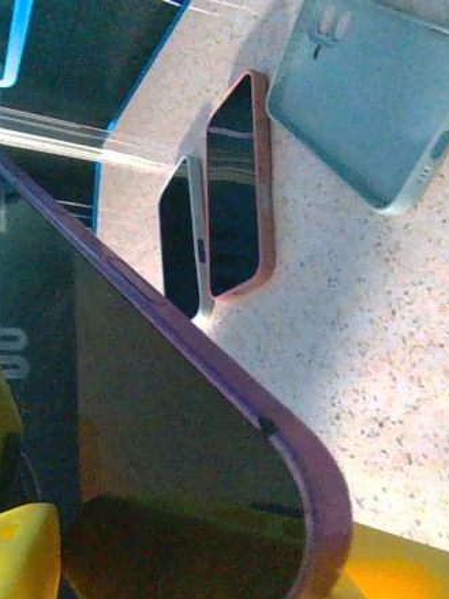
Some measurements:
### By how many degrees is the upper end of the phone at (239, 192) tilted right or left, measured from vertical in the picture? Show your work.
Ends: upper (239, 71); lower (239, 301)
Result: 0 degrees

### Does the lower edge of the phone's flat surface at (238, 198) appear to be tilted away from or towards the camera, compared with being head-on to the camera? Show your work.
Normal (right, down, forward): [-0.88, -0.11, -0.47]
Result: towards the camera

